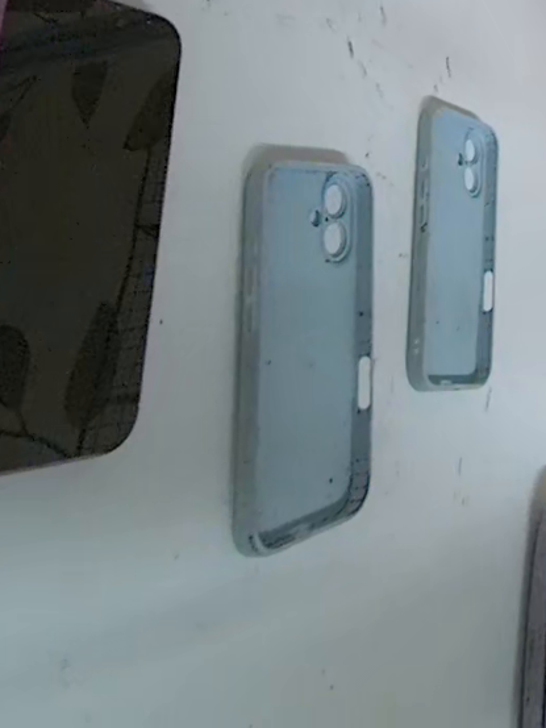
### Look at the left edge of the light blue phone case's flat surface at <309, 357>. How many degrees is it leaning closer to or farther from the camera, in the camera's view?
53° closer

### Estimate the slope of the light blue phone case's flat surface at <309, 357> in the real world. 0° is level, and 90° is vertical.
1°

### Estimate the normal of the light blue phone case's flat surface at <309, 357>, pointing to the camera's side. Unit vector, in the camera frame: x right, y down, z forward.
(0.78, -0.06, -0.63)

